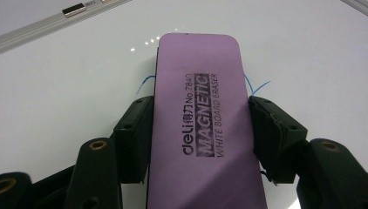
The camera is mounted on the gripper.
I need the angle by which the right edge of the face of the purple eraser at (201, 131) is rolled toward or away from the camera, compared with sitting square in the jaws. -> Away by 3 degrees.
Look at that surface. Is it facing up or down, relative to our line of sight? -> Up.
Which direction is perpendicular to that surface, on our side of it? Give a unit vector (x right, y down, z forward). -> x=0.05, y=-0.43, z=-0.90
